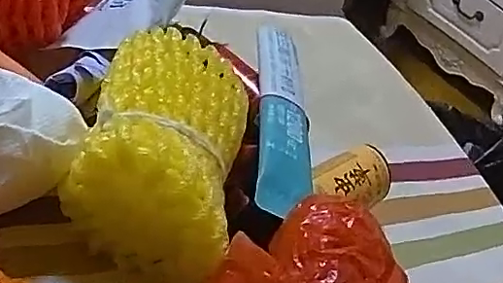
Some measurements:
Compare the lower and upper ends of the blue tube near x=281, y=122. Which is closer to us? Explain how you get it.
Ends: lower x=283, y=219; upper x=273, y=25
Axis, upper to lower (right, down, forward): (-0.01, 0.70, -0.71)
Result: the lower end
